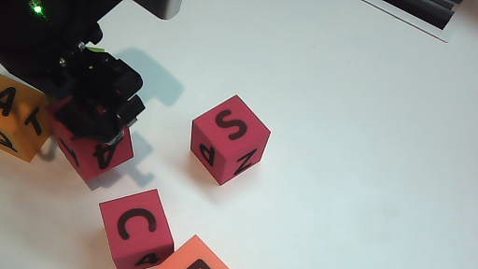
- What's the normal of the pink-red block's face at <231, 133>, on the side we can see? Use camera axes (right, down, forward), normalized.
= x=0.12, y=-0.54, z=-0.83
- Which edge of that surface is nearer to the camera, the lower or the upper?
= lower
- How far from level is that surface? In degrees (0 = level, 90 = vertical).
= 1°
